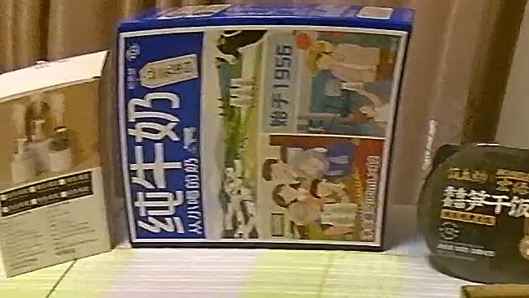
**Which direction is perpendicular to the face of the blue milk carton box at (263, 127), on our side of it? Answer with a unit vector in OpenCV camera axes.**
x=-0.21, y=0.34, z=-0.92

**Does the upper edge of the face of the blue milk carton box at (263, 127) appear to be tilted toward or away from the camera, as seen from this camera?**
Toward

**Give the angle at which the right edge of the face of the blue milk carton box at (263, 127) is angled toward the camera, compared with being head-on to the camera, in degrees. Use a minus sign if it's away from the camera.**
13

